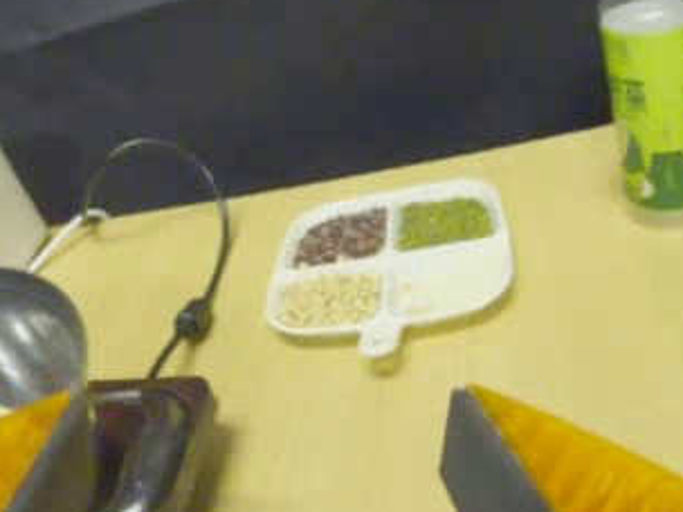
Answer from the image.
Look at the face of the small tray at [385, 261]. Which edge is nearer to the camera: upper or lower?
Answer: The lower edge.
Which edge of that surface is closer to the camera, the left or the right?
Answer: The right edge.
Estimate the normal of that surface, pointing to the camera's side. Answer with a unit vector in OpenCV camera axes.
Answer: x=-0.30, y=-0.76, z=-0.58
